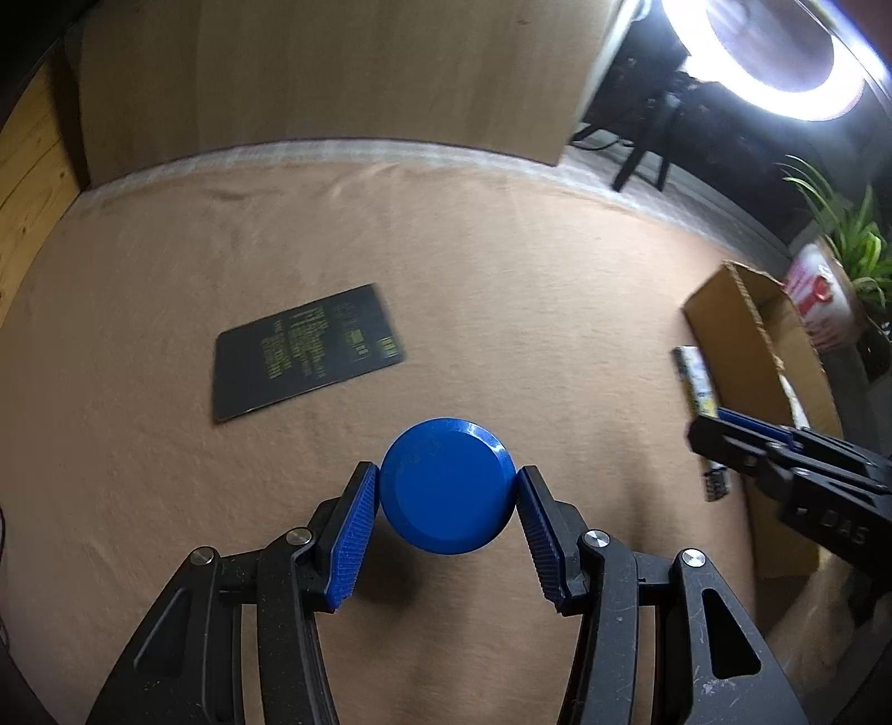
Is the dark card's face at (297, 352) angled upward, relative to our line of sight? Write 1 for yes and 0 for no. 1
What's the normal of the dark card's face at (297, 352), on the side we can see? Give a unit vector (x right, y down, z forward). (0.19, -0.46, -0.87)
